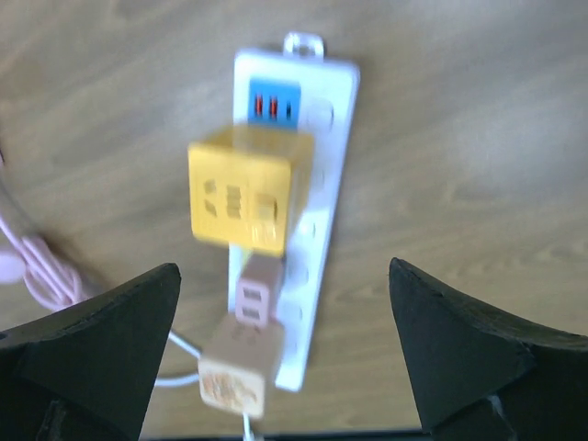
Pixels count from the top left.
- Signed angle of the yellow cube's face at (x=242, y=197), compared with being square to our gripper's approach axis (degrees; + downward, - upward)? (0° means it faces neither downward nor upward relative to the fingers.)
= -22
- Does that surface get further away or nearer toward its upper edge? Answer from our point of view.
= Nearer.
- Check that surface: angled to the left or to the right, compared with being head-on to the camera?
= To the left.
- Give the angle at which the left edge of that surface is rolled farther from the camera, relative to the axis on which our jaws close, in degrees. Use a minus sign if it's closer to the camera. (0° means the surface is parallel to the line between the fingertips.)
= 13
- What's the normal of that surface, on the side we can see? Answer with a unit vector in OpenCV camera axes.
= x=-0.23, y=0.45, z=-0.86
